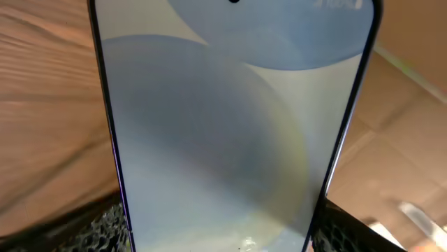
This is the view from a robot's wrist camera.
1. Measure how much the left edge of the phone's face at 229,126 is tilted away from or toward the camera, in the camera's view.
1° away from the camera
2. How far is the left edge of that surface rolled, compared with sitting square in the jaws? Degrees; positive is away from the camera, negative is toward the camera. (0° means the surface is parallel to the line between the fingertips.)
2
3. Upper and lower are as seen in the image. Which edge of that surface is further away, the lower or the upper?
the lower edge
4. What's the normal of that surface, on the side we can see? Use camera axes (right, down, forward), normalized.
(-0.04, 0.40, -0.92)
